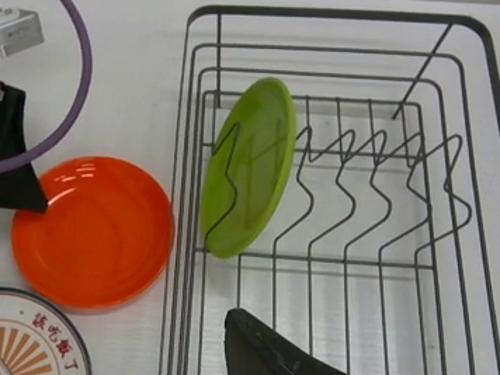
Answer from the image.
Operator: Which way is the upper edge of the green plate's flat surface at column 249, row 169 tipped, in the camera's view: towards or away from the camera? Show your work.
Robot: Normal (right, down, forward): x=-0.86, y=-0.24, z=-0.45
Result: Away.
